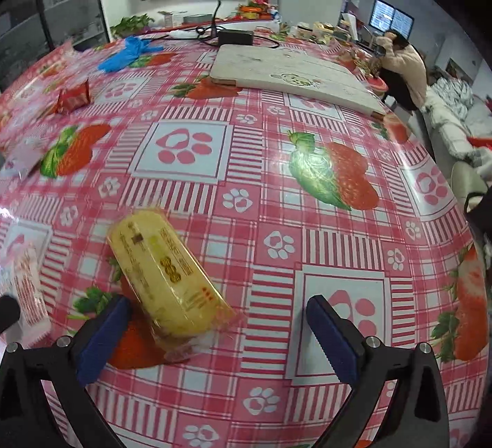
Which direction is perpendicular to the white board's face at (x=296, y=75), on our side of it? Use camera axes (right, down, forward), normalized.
x=0.11, y=-0.45, z=-0.88
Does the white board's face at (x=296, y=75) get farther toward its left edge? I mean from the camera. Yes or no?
No.
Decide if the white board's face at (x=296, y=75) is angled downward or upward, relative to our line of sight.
Upward.
